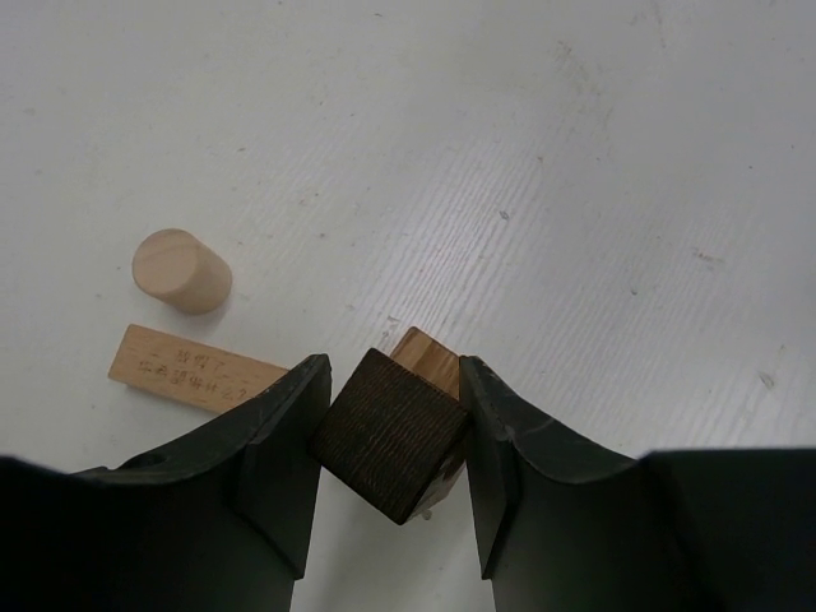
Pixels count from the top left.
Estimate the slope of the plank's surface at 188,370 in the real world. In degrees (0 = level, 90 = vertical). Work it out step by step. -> Normal (right, down, forward): x=-0.10, y=-0.26, z=-0.96
Up: x=-0.10, y=-0.27, z=-0.96
Result: 0 degrees.
